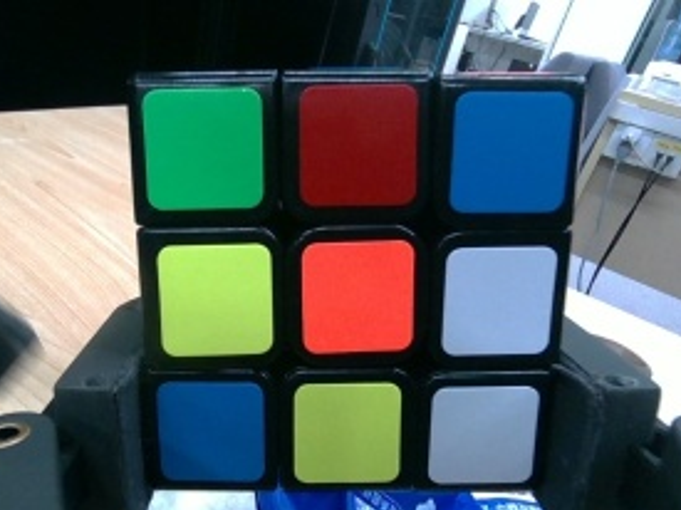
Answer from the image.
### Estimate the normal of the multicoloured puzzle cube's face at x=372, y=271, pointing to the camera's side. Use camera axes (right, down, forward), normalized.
(0.10, 0.19, -0.98)

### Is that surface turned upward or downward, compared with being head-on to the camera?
Downward

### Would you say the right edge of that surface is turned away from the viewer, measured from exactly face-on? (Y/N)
Y

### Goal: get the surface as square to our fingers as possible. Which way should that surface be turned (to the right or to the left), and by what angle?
0°

